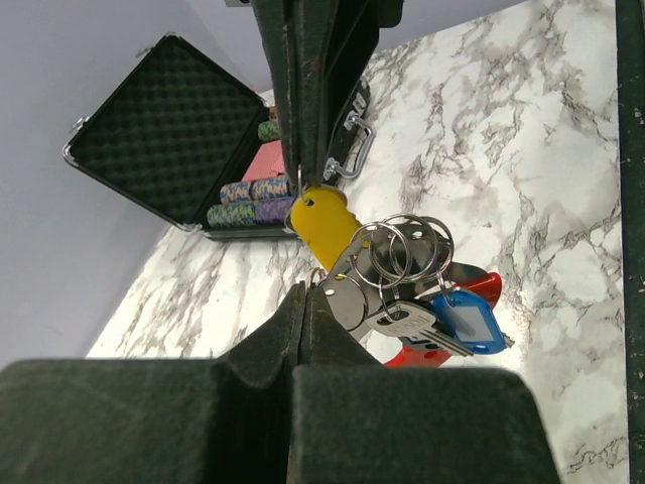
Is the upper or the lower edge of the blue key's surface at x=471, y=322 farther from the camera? The lower edge.
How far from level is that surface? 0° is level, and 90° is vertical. 77°.
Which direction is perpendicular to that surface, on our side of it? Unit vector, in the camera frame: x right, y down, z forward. [-0.22, 0.64, -0.74]
